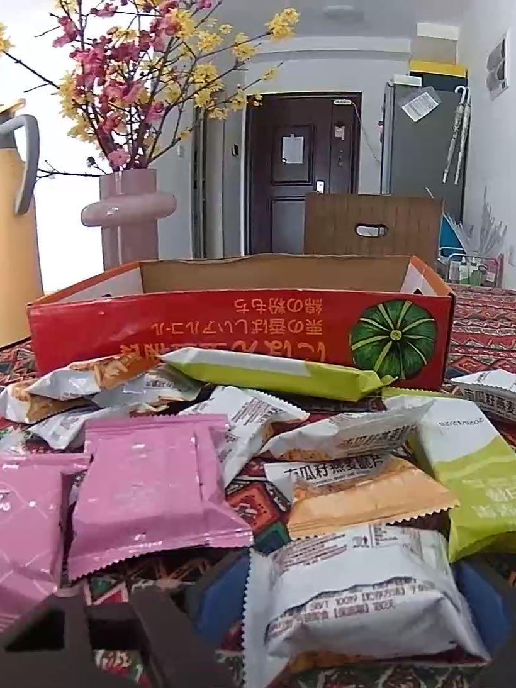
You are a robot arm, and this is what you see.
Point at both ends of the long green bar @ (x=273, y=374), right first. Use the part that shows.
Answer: (x=387, y=392) and (x=160, y=359)
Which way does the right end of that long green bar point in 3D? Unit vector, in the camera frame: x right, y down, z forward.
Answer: [0.98, 0.14, -0.14]
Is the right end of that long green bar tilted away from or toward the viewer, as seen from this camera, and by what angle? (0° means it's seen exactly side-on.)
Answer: 6° toward
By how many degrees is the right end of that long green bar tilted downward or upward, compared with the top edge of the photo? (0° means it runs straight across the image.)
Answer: 8° down
